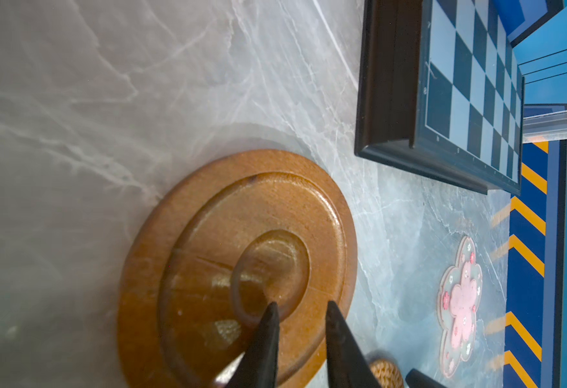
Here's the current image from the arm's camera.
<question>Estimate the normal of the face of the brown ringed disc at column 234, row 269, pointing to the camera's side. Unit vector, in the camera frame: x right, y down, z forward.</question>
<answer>x=0.53, y=0.05, z=-0.85</answer>
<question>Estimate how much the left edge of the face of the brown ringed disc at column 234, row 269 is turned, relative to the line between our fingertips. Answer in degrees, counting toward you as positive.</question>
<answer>37</answer>
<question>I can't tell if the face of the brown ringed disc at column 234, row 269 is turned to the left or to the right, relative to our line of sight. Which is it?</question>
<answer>Right</answer>
